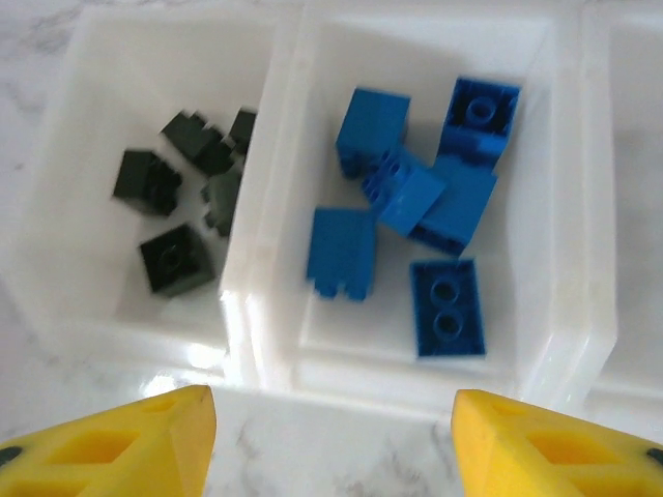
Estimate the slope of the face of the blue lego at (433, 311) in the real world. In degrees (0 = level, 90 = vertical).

3 deg

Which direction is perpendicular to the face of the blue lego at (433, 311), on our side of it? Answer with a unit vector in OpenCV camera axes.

x=-0.20, y=-0.26, z=-0.95

